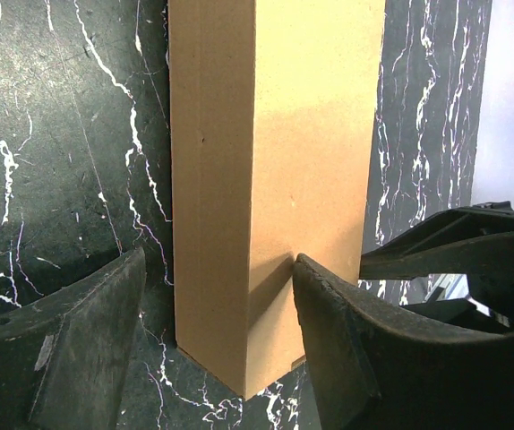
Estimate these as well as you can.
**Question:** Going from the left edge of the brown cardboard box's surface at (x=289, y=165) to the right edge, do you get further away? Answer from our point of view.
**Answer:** Yep.

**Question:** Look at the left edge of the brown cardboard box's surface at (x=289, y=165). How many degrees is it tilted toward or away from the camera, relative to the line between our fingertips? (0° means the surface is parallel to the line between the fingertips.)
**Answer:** 43 deg toward.

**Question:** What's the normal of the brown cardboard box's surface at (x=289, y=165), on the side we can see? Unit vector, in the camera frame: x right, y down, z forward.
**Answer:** x=0.74, y=0.17, z=-0.65

